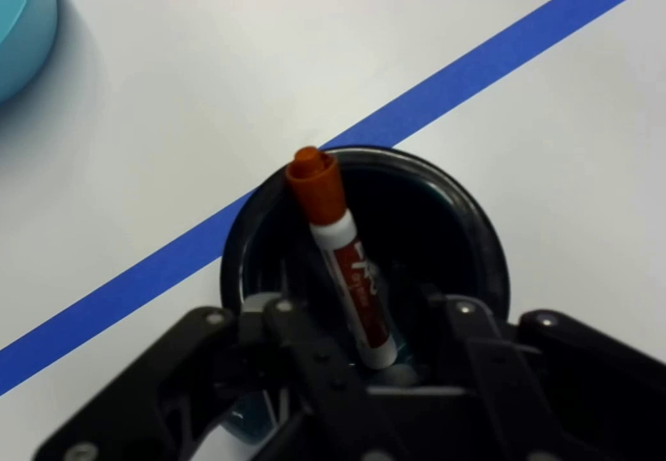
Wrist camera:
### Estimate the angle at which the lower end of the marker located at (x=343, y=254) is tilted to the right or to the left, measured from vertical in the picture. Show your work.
Ends: lower (x=384, y=368); upper (x=305, y=147)
Result: to the right by 20 deg

